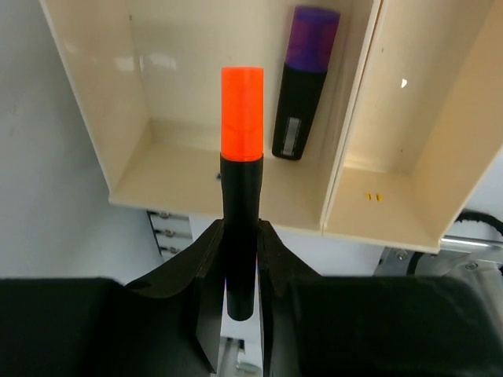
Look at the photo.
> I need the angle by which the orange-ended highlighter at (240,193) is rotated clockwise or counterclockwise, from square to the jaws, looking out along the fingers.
2° clockwise
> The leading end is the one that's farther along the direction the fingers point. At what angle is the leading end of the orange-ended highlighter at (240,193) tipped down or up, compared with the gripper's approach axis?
69° up
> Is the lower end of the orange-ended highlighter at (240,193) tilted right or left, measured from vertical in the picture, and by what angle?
1° left
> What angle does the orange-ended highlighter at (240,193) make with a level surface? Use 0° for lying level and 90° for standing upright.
11°
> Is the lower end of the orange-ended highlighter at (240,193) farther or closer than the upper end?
Farther
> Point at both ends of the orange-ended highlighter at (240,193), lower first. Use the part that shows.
(239,320) and (242,67)
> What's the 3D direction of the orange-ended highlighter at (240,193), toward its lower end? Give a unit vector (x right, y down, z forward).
(-0.03, 0.88, 0.48)
